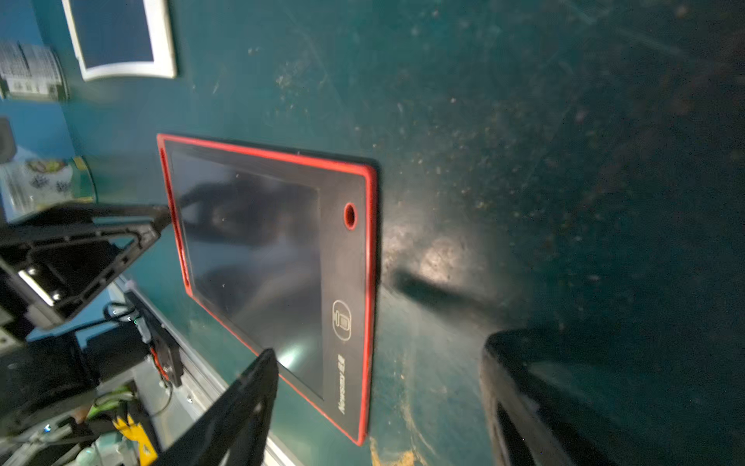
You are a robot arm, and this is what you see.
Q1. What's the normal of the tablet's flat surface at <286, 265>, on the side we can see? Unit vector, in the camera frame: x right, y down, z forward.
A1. x=-0.57, y=0.26, z=-0.78

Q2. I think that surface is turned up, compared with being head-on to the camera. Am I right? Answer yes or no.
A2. no

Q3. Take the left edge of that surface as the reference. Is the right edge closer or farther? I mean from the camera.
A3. closer

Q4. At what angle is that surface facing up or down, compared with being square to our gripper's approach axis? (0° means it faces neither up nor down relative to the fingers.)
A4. up by 10°

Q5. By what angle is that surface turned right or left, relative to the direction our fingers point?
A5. left by 35°

